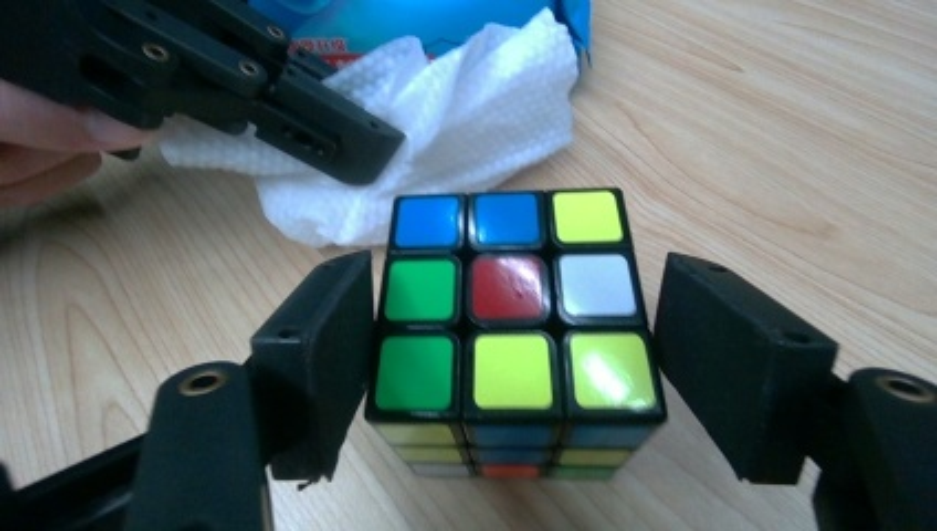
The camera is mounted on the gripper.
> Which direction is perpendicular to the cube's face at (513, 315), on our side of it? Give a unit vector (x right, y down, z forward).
[-0.08, -0.53, -0.85]
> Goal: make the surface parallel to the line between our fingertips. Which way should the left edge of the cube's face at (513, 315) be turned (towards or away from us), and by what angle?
turn it 5° towards us
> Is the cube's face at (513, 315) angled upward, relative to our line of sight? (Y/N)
Y
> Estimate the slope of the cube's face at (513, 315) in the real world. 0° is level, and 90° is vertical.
2°
